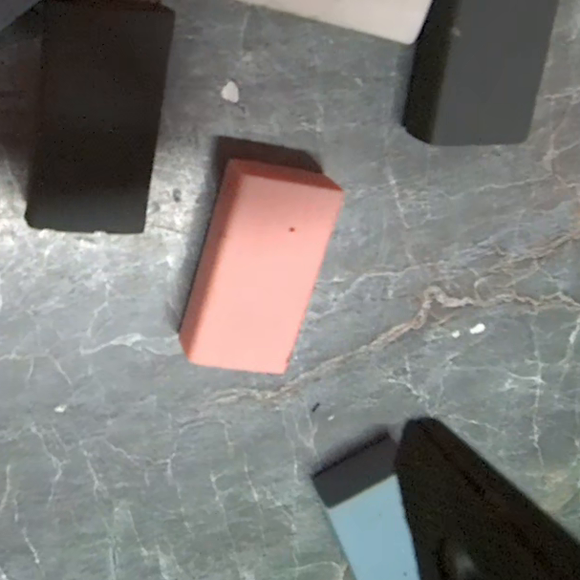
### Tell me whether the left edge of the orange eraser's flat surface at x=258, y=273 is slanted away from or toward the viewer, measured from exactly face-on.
toward the viewer

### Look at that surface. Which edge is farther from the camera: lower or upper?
the lower edge

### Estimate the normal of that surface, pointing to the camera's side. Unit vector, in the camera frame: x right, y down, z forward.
(0.38, 0.52, -0.77)

